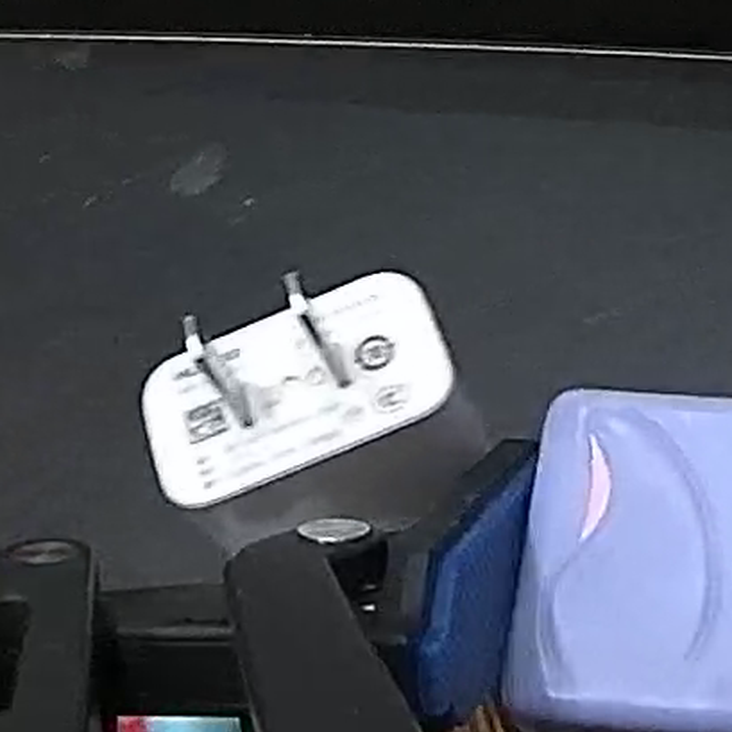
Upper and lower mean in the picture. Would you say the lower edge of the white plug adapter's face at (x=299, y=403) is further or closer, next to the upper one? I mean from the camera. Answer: Closer
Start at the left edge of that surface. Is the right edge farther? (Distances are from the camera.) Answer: No
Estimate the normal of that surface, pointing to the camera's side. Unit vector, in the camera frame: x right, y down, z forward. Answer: (-0.27, -0.42, -0.86)
